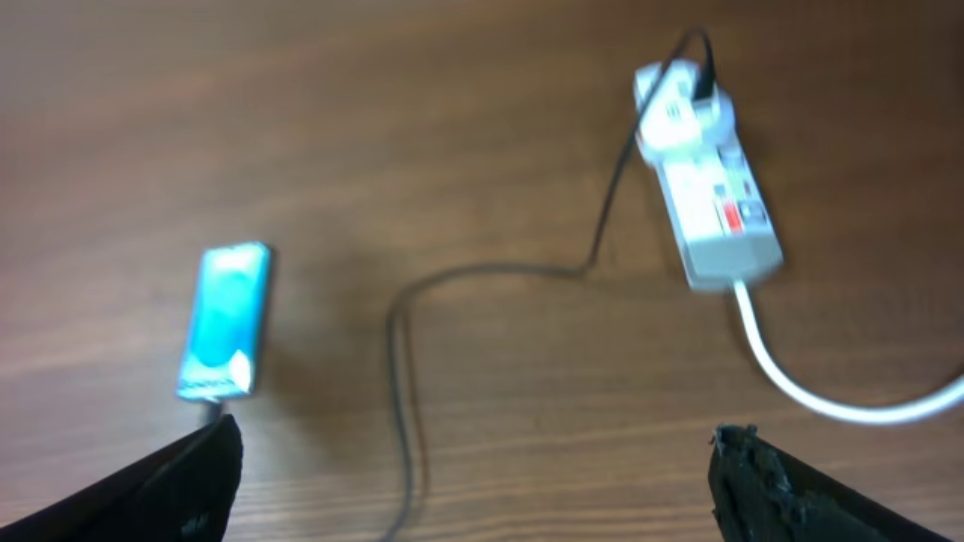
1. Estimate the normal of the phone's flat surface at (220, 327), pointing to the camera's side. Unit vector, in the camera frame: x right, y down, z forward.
x=-0.22, y=-0.41, z=-0.88
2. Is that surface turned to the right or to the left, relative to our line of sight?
Left.
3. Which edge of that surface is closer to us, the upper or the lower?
Lower.
